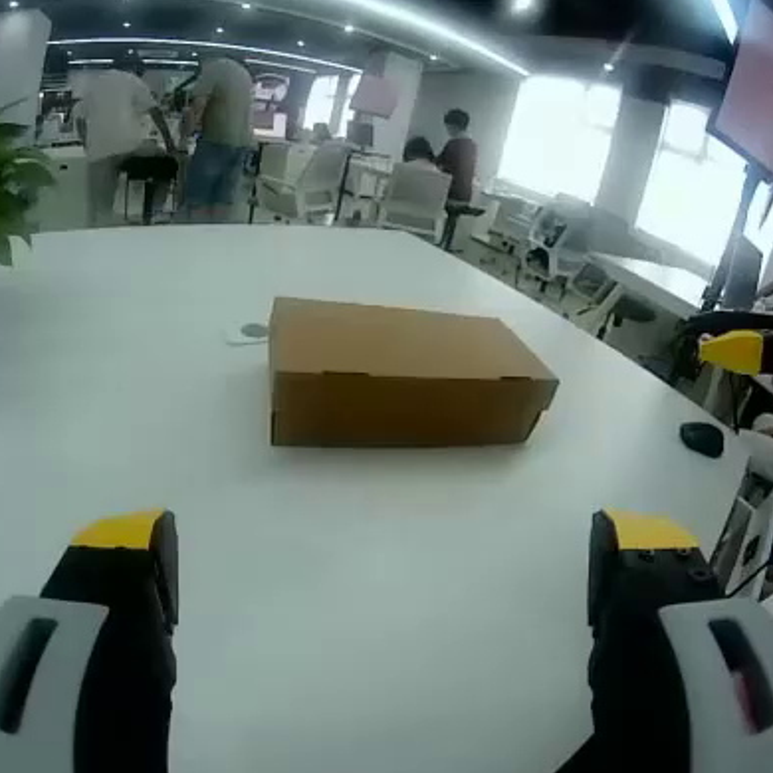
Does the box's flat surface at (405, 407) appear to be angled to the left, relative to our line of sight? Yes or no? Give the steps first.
Normal (right, down, forward): [0.22, 0.60, -0.77]
Result: no
